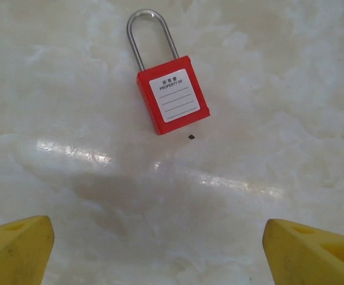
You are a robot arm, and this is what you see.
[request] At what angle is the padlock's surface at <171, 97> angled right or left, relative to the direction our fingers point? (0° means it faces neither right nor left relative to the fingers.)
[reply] right by 9°
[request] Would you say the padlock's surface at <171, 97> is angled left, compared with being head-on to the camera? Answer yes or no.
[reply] no
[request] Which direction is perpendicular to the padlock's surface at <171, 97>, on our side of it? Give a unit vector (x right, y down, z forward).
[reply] x=0.20, y=0.01, z=-0.98
